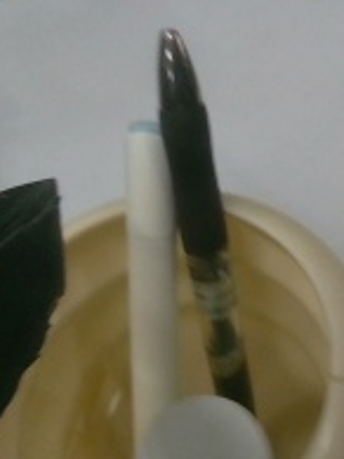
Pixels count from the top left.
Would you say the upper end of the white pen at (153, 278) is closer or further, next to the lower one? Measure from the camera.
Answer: Closer.
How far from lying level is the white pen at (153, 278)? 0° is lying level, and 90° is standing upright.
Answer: 46 degrees.
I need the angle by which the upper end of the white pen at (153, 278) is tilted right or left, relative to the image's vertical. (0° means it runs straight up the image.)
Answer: 2 degrees left.
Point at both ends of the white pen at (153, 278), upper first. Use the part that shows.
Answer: (148, 121) and (160, 453)
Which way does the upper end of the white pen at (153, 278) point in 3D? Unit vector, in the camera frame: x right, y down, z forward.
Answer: (-0.04, -0.98, -0.20)
